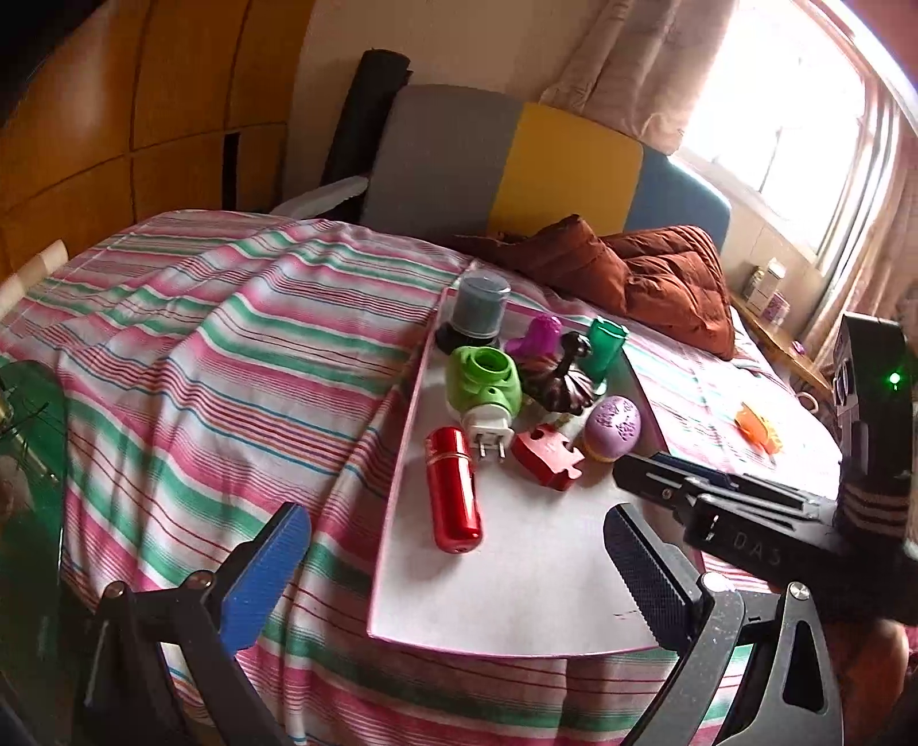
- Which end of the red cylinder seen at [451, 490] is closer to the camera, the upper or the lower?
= lower
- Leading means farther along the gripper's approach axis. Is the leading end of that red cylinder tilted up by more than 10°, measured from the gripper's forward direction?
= yes
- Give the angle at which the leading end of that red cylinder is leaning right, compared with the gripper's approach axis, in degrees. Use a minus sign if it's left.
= -6
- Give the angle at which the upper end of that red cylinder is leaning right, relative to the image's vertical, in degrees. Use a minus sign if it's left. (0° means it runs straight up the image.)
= -6
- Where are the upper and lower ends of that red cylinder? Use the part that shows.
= [445, 426] and [458, 553]
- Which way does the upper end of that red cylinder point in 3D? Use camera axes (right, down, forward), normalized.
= [-0.10, -0.68, 0.72]
